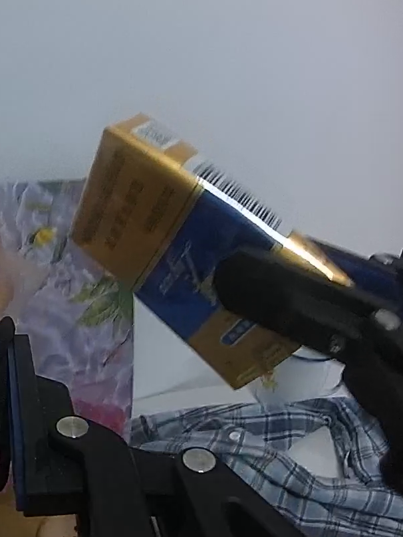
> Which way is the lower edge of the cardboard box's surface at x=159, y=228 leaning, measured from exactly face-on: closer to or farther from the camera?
farther
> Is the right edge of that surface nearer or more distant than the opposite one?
nearer
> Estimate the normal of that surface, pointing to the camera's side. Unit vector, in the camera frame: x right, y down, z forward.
[-0.37, 0.44, -0.82]
